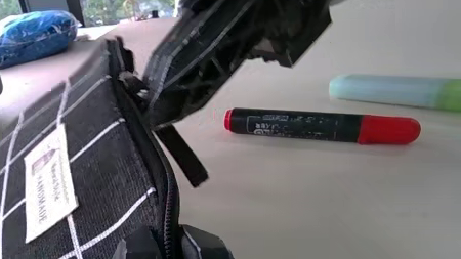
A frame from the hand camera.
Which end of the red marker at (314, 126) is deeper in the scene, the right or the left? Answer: Left
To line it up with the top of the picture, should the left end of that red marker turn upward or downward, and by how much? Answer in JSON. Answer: {"turn": "down", "degrees": 4}
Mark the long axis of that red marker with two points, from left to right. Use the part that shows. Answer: (224, 119) and (419, 134)
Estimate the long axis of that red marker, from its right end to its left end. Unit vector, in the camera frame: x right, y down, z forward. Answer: (-0.93, -0.10, 0.34)
